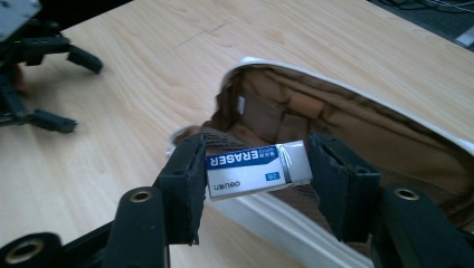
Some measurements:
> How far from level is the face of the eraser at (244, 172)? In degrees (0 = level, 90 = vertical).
14 degrees
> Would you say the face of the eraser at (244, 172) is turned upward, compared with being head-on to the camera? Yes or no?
Yes
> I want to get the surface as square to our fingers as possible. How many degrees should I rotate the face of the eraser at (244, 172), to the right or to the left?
Turn it 4 degrees right
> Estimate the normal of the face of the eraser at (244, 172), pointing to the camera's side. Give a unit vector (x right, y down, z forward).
(-0.05, -0.30, -0.95)
